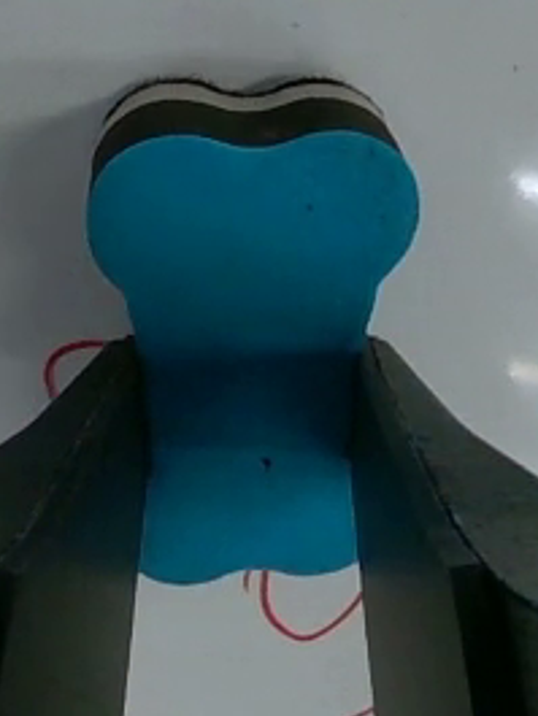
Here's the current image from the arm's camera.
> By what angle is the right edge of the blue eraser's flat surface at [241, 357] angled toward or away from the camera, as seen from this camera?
2° away from the camera
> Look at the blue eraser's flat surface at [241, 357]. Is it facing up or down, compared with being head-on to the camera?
Down
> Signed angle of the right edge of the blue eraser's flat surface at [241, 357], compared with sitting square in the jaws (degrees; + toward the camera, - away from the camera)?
-3
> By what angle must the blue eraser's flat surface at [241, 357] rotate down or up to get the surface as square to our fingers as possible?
Turn it 23° down
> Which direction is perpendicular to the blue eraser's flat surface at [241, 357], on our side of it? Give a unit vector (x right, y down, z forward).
[0.05, 0.55, -0.83]
